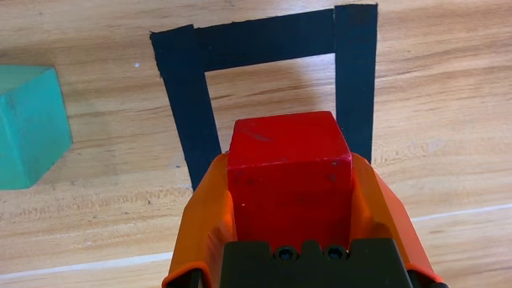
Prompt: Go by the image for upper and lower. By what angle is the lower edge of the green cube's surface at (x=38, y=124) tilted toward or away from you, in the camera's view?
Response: 1° toward.

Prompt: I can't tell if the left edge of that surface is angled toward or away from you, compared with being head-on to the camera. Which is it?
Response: Toward.

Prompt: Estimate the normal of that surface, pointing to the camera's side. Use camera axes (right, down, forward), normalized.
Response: [1.00, 0.01, 0.05]

